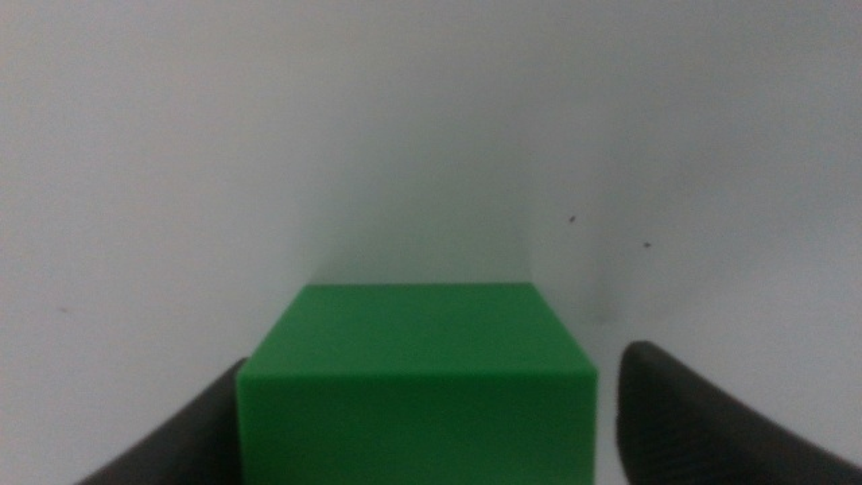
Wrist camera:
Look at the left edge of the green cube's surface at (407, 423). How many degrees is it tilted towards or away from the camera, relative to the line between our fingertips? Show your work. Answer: Normal (right, down, forward): [0.06, 0.01, -1.00]
Line between the fingertips: [1.00, -0.04, -0.01]
Result: 4 degrees towards
